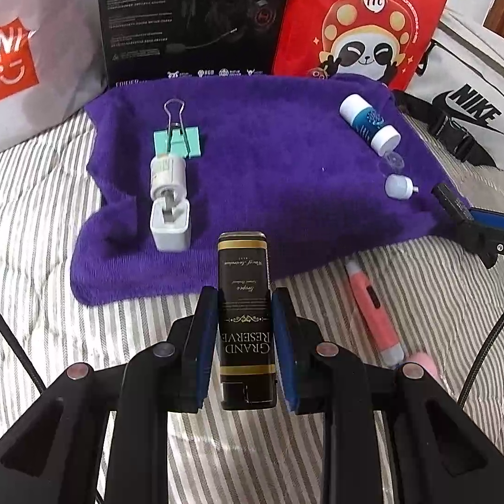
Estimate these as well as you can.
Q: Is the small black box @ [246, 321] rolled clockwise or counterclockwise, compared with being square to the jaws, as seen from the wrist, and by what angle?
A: 3 deg counterclockwise.
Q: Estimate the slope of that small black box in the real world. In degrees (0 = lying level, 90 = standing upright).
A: 8 deg.
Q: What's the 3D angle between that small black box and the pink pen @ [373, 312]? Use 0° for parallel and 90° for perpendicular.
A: 19 deg.
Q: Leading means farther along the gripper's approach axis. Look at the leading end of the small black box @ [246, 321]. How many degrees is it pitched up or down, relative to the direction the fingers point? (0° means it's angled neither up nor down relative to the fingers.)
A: 52 deg up.
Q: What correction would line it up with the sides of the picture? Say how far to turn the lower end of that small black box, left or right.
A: Turn it 2 deg left.
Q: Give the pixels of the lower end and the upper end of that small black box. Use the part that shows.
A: [250, 410] and [242, 231]
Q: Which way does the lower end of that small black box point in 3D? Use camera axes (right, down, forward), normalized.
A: x=0.05, y=0.96, z=-0.28
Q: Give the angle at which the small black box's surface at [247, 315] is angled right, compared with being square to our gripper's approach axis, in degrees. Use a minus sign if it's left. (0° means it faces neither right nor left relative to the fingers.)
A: 0
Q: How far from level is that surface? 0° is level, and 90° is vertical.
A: 10 deg.
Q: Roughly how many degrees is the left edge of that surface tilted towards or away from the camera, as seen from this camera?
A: 1 deg towards.
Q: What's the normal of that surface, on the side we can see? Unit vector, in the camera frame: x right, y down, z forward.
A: x=0.04, y=-0.28, z=-0.96
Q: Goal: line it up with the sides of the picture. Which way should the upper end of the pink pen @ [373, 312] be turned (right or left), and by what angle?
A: Turn it 25 deg right.
